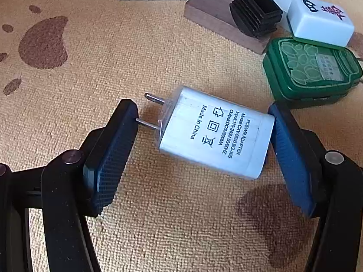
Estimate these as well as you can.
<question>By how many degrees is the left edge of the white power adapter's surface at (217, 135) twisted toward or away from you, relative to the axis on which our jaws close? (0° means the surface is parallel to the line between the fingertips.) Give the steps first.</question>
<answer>Normal (right, down, forward): [0.02, -0.18, -0.98]
Line between the fingertips: [1.00, 0.01, -0.06]
Result: 4° toward me</answer>
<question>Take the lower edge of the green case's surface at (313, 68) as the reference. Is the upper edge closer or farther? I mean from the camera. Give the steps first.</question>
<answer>Normal (right, down, forward): [0.10, -0.38, -0.92]
Result: farther</answer>
